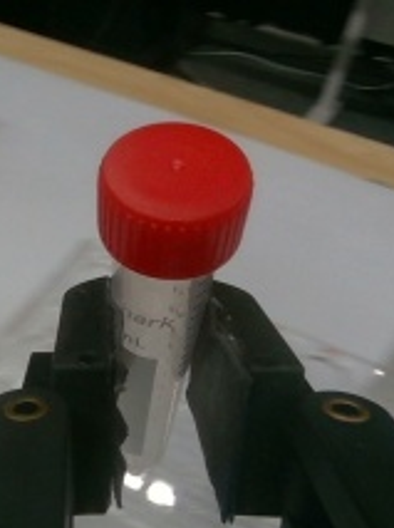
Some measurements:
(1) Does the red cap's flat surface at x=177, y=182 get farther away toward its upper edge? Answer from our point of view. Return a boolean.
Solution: true
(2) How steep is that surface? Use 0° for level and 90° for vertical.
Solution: 10 deg
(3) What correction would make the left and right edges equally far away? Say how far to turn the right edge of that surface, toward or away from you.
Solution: turn it toward me by 5 deg
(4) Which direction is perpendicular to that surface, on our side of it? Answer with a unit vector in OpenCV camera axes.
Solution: (0.10, -0.59, -0.80)
